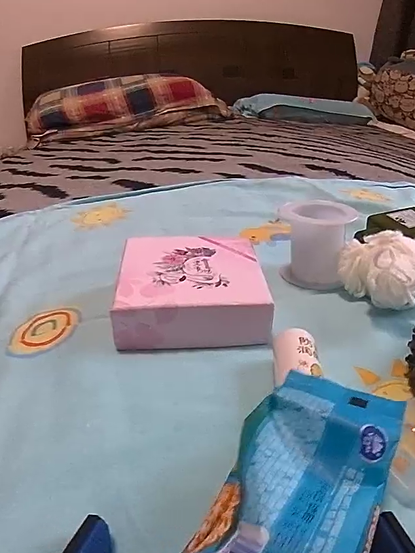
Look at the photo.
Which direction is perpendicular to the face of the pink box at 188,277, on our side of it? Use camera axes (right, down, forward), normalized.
x=0.02, y=-0.86, z=-0.52
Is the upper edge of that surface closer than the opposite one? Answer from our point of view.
no
